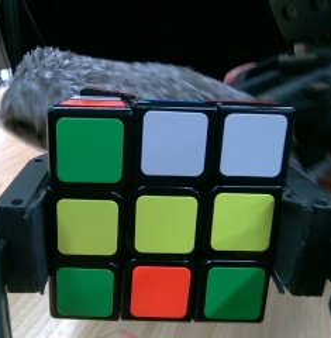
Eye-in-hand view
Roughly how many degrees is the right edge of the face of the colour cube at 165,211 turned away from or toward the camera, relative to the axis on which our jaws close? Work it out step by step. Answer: Normal (right, down, forward): [0.10, 0.20, -0.97]
Line between the fingertips: [0.99, 0.00, 0.14]
Result: 3° toward
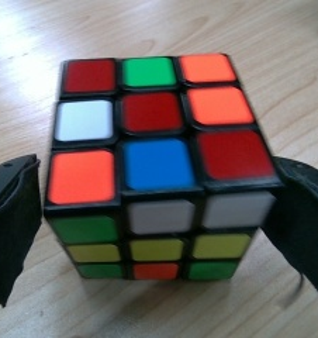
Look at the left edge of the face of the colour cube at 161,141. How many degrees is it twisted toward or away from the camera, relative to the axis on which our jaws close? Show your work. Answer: Normal (right, down, forward): [0.02, -0.56, -0.83]
Line between the fingertips: [0.99, 0.01, 0.13]
Result: 5° away
